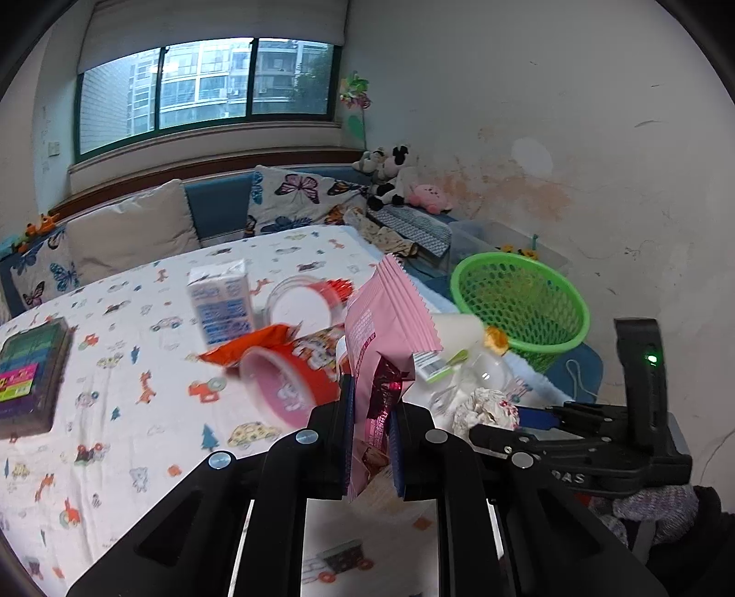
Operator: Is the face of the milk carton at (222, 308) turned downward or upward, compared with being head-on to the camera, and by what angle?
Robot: down by 33 deg
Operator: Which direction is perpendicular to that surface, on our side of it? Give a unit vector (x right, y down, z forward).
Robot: [0.42, 0.52, -0.74]
